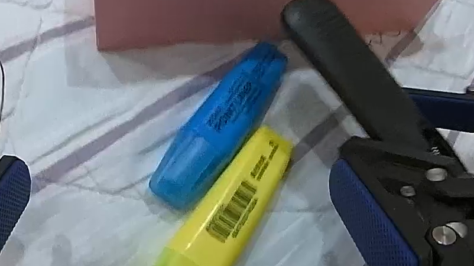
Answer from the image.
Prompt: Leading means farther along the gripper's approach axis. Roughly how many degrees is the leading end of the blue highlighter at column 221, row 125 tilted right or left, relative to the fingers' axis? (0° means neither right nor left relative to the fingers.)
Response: right by 39°

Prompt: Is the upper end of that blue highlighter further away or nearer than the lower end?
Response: further away

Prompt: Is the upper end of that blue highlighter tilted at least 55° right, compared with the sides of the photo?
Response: nope

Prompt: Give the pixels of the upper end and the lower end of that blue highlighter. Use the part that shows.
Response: column 277, row 46 and column 162, row 202

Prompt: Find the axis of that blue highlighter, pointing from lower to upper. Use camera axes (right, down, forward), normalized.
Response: [0.47, -0.70, 0.54]

